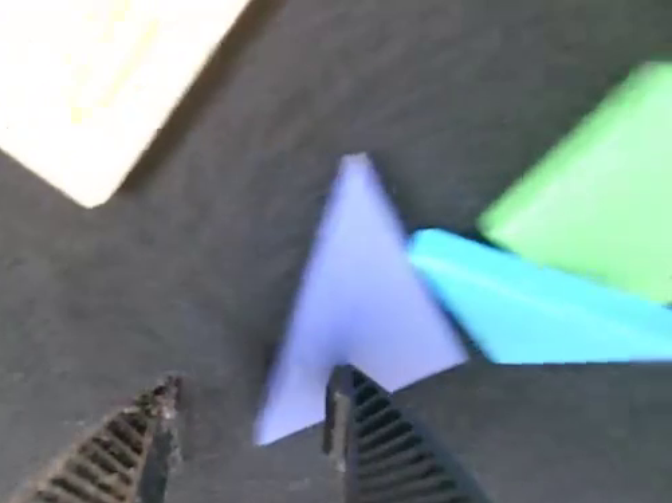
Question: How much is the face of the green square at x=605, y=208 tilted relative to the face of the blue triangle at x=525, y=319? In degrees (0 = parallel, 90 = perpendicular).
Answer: 24 degrees

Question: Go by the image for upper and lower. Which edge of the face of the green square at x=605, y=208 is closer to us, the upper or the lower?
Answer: Upper

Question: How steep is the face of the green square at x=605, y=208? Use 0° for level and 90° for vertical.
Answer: 3 degrees

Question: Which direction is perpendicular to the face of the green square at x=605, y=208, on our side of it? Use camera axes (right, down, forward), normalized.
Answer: x=0.06, y=0.46, z=-0.89

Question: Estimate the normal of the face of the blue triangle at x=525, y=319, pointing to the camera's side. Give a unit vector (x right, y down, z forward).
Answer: x=-0.23, y=0.68, z=-0.69

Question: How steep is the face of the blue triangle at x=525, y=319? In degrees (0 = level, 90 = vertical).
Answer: 26 degrees

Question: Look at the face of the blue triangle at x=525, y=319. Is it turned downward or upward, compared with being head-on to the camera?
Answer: Down

